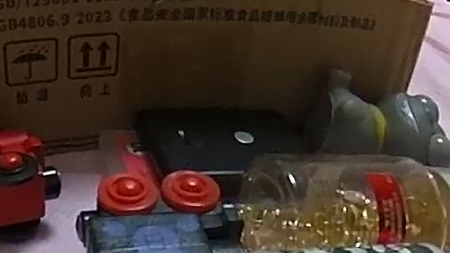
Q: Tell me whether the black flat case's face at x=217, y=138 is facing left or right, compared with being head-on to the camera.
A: Right
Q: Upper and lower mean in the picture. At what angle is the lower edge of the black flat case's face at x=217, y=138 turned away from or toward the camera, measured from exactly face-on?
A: Toward the camera by 58 degrees
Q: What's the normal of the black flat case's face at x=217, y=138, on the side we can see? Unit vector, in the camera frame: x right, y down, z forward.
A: x=0.18, y=-0.85, z=-0.50
